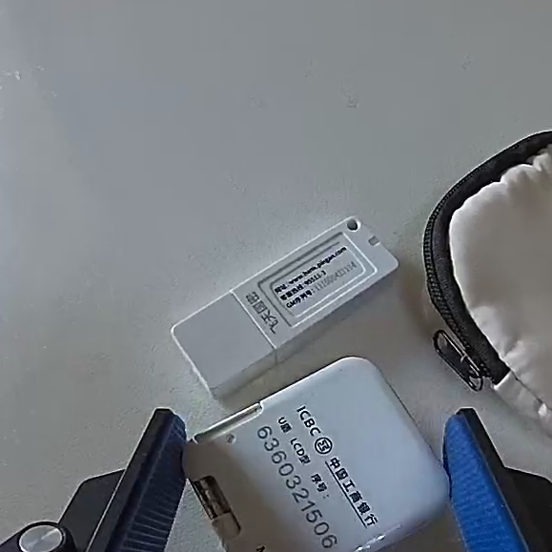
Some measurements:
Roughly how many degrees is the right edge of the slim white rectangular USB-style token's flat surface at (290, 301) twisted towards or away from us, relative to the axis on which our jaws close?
Away by 1°
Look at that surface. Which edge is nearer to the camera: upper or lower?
Lower
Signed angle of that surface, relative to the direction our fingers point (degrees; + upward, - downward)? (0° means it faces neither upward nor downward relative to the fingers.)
44
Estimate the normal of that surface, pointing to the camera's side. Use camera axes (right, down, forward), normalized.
[-0.04, -0.48, -0.88]
